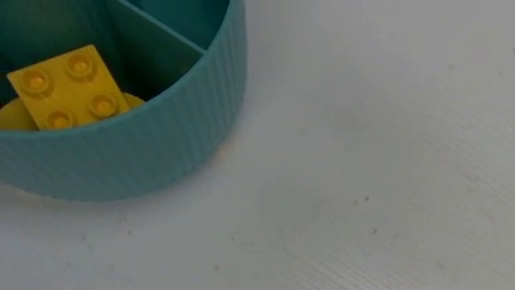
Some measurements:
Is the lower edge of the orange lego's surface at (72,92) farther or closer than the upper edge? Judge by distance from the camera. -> closer
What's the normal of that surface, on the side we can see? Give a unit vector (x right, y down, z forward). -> x=-0.06, y=-0.37, z=-0.93
